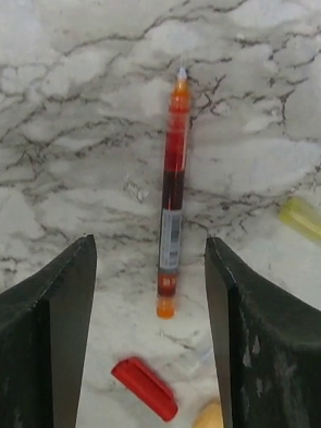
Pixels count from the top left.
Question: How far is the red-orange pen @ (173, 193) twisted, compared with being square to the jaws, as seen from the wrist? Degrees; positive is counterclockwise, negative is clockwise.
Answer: -5

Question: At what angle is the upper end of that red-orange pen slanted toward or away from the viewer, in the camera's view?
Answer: 19 deg toward

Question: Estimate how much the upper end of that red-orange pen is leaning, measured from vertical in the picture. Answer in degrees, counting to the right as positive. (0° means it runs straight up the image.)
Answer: 4

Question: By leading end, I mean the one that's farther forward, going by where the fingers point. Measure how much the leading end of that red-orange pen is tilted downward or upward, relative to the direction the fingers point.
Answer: 57 deg up

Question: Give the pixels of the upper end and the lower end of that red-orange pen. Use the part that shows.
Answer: (181, 67) and (165, 318)

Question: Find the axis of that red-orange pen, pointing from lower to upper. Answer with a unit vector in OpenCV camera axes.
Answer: (0.06, -0.94, -0.34)

